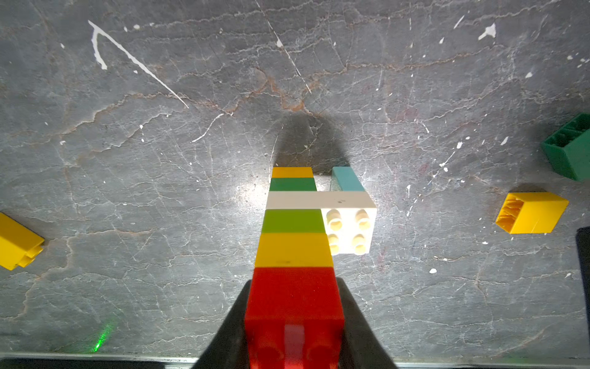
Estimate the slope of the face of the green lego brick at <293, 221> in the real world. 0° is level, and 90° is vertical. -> 89 deg
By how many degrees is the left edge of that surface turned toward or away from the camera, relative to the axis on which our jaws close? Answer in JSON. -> {"direction": "toward", "degrees": 1}
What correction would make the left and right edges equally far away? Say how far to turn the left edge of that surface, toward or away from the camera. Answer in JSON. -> {"turn": "away", "degrees": 1}
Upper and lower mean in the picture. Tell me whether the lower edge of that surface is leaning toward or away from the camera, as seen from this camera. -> Toward
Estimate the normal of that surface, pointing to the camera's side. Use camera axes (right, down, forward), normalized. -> x=0.01, y=-0.89, z=-0.45
